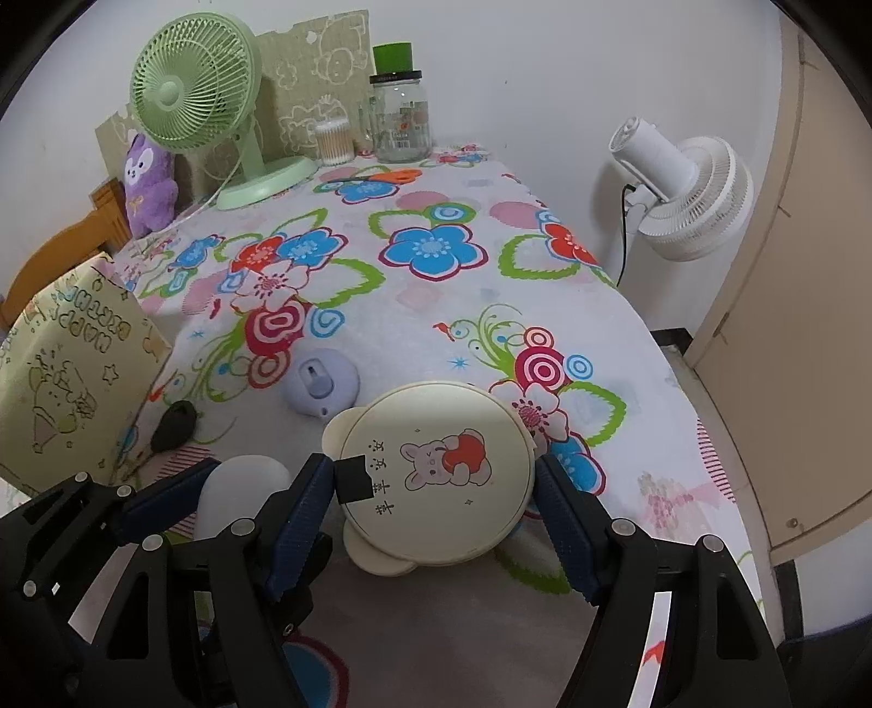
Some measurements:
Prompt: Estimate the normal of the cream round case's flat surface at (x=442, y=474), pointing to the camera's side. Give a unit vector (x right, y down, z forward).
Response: x=-0.07, y=-0.65, z=-0.76

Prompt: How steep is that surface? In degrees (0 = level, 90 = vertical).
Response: 1°

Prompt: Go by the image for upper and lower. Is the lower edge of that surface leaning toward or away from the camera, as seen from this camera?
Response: toward the camera

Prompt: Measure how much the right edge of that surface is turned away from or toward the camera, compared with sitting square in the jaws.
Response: toward the camera by 5°

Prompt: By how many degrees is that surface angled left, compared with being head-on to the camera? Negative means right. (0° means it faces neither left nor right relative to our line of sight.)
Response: 3

